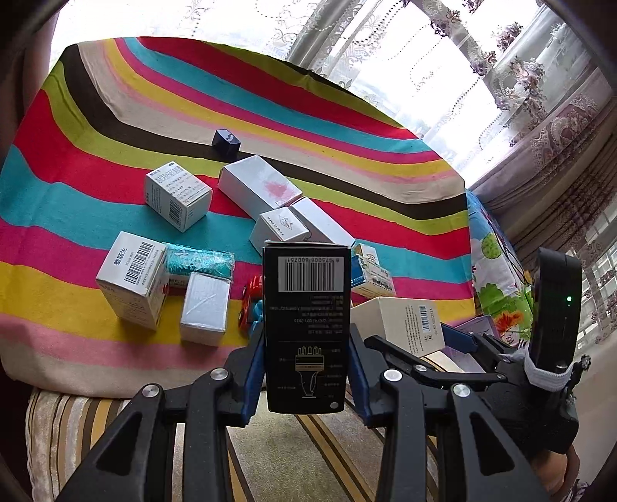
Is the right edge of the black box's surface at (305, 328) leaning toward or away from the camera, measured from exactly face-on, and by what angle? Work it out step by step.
Normal (right, down, forward): x=0.02, y=-0.05, z=-1.00
Result: away by 1 degree
